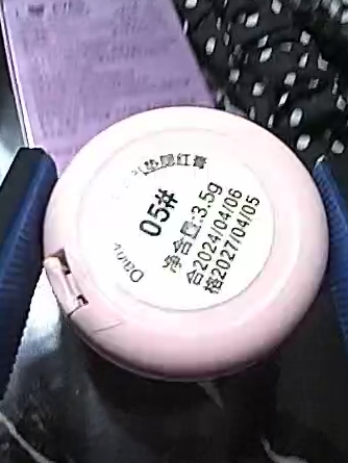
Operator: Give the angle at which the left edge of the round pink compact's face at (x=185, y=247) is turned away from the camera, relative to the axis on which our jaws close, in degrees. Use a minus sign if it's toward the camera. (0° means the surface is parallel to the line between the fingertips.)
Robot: -1
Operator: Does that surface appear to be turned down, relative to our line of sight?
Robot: No
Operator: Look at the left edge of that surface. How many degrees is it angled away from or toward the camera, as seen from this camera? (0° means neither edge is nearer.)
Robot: Toward by 3 deg
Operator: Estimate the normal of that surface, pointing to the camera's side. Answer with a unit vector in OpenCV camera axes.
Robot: x=0.03, y=-0.30, z=-0.95
